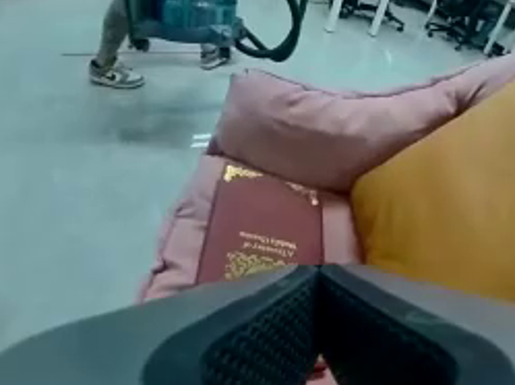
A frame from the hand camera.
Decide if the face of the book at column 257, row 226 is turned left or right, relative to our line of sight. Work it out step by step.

Normal (right, down, forward): (0.27, -0.47, -0.84)
Result: right

